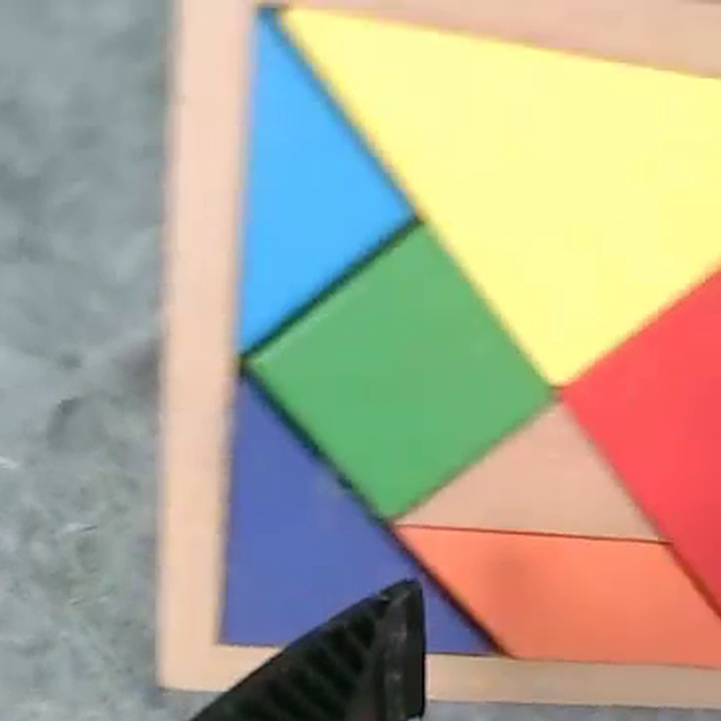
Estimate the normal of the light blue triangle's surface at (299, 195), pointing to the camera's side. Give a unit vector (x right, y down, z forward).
(0.04, 0.22, -0.97)
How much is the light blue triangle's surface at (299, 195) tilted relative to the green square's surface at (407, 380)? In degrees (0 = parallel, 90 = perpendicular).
2 degrees.
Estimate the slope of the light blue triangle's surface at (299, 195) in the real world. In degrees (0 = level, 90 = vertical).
2 degrees.
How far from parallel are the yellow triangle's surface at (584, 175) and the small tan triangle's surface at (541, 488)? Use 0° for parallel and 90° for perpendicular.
2 degrees.
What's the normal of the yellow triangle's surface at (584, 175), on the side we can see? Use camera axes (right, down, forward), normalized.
(0.06, 0.22, -0.97)
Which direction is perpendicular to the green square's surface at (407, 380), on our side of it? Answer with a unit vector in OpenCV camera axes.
(0.06, 0.25, -0.97)
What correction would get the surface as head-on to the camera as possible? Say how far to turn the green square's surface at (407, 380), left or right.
Turn it 6 degrees left.
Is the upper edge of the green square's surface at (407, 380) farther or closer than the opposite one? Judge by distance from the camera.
Closer.
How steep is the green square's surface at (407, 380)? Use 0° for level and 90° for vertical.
1 degree.
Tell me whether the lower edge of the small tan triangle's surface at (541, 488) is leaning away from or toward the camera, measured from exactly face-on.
Away from the camera.
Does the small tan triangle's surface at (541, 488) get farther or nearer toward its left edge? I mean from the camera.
Nearer.
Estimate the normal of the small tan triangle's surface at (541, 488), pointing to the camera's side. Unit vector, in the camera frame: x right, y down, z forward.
(0.10, 0.23, -0.97)
